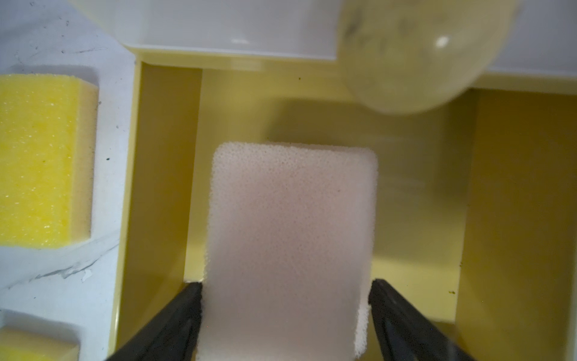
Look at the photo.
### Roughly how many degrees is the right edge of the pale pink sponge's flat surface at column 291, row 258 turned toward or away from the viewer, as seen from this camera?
0°

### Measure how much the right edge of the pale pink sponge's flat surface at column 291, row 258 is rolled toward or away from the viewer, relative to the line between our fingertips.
1° toward the viewer

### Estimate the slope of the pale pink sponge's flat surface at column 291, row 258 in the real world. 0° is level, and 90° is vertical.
4°

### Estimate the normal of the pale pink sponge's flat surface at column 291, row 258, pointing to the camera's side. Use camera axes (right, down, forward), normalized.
[-0.01, -0.01, -1.00]

